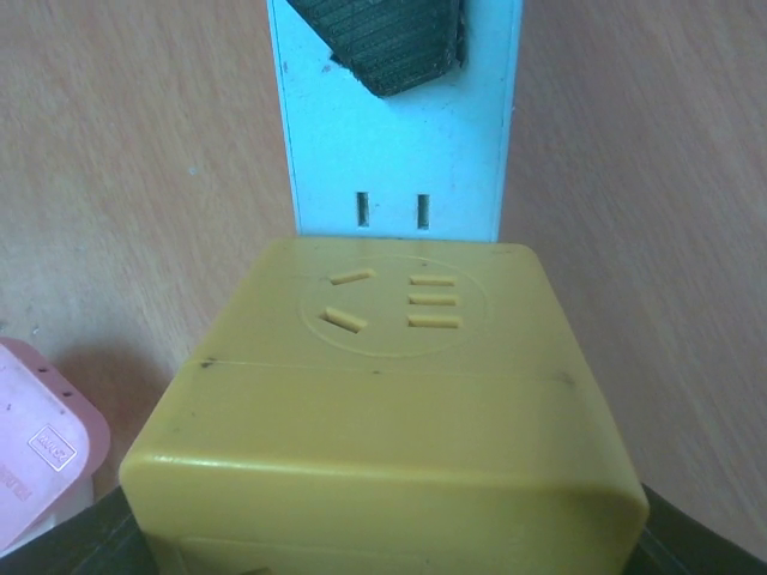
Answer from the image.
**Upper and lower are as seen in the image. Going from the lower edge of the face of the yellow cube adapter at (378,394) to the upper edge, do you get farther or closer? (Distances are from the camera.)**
Farther

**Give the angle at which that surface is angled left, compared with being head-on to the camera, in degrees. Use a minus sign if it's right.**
0

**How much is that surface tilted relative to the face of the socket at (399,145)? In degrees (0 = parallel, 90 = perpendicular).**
88 deg

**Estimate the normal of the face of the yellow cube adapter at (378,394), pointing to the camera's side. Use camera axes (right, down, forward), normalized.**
(0.00, -0.84, -0.55)

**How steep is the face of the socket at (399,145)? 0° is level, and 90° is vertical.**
40 deg

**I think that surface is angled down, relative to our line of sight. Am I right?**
Yes

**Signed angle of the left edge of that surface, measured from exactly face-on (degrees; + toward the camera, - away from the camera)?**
-4

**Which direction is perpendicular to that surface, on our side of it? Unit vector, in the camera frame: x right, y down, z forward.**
(-0.10, 0.51, -0.86)

